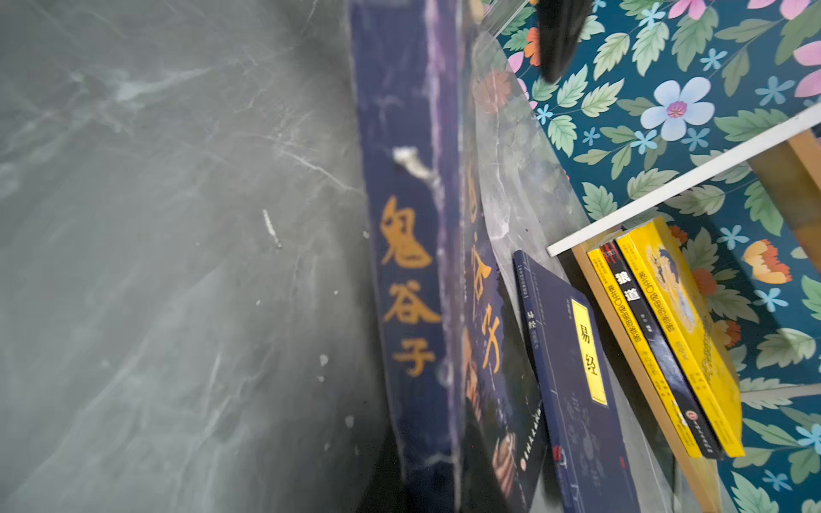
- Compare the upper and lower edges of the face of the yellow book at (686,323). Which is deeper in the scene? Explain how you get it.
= Normal (right, down, forward): [0.53, -0.34, -0.77]
Result: Upper.
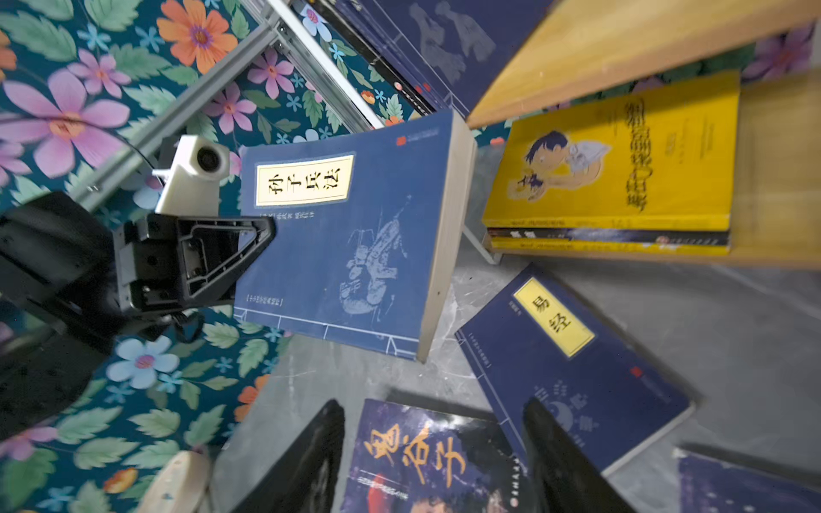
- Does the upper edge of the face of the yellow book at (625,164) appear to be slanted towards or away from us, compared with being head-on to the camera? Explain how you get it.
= Normal (right, down, forward): [-0.64, -0.47, -0.61]
Result: Away.
